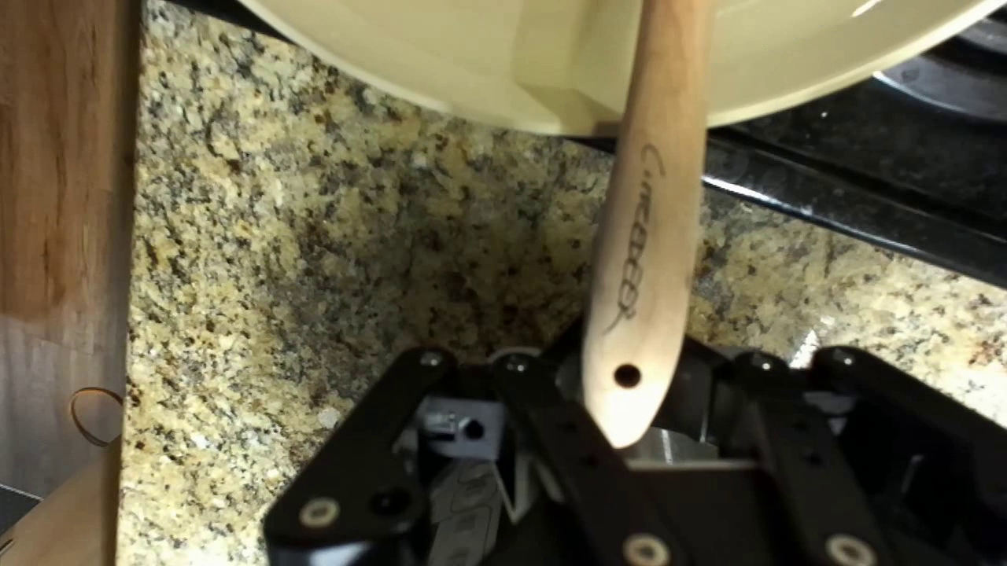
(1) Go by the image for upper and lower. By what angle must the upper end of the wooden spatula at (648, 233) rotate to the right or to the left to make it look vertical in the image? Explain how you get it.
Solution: Ends: upper (678, 0); lower (620, 447)
Result: turn it left by 7°
